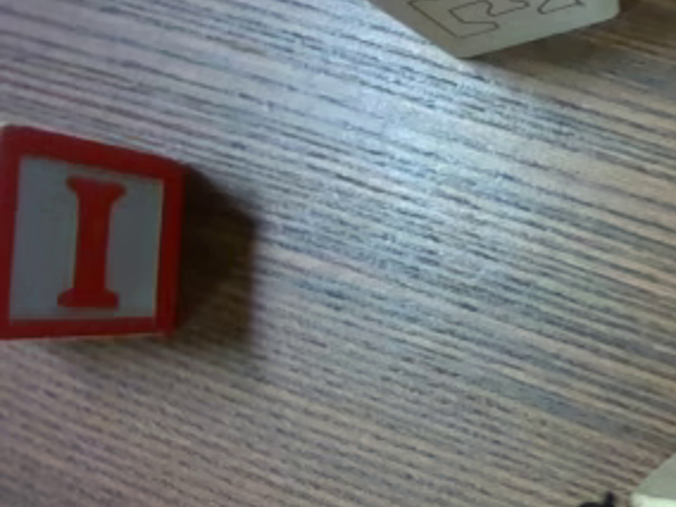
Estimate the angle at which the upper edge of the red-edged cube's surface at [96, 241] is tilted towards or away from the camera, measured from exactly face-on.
3° away
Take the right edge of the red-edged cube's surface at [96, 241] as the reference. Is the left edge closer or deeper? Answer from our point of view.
Closer
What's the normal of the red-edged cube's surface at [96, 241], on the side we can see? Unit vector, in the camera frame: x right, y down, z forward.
x=0.78, y=-0.04, z=-0.63
